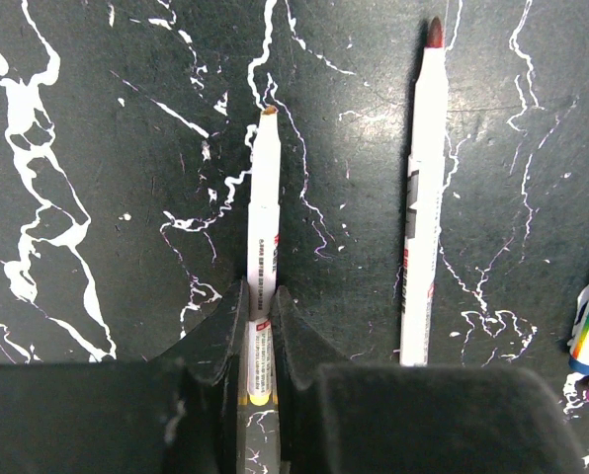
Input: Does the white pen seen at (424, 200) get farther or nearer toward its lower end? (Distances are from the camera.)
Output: farther
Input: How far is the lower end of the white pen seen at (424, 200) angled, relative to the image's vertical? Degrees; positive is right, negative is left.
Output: -4
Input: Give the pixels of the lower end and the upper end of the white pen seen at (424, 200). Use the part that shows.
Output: (410, 366) and (437, 17)
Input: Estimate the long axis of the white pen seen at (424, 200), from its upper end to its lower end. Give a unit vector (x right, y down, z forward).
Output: [0.09, 0.87, 0.49]
